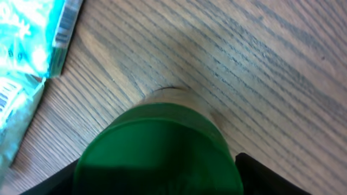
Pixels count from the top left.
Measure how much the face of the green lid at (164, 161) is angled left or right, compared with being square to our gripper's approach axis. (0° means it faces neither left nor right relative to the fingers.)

0°

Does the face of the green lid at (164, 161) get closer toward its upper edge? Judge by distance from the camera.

yes

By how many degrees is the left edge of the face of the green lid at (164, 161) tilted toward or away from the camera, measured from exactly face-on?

away from the camera by 3°

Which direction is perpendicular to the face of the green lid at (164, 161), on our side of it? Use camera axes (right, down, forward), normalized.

(0.00, 0.12, -0.99)

